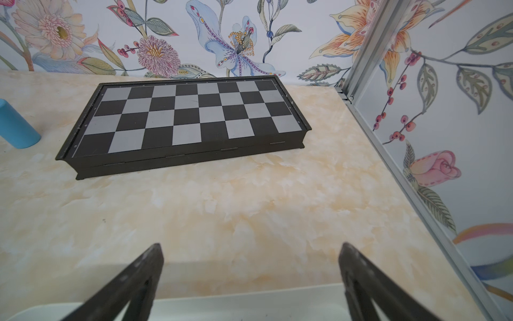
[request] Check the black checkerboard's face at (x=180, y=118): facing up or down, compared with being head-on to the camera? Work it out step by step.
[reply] Normal (right, down, forward): [0.10, -0.64, -0.76]
Result: Up.
